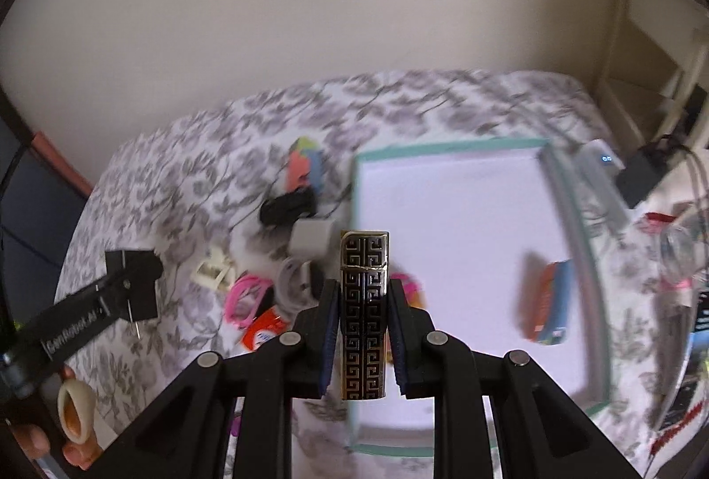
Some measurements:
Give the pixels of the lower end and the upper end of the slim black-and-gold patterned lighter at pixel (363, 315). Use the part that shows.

(362, 400) and (364, 230)

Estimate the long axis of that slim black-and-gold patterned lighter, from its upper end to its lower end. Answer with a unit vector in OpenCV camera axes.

[-0.01, 1.00, -0.03]

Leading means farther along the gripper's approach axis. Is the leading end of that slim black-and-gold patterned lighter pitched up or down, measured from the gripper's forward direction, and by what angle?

up by 69°

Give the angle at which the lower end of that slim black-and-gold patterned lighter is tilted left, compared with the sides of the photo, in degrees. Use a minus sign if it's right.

1

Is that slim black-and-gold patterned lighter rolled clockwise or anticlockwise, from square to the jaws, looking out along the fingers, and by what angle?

0°

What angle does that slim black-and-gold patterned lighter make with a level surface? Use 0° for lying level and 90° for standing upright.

23°

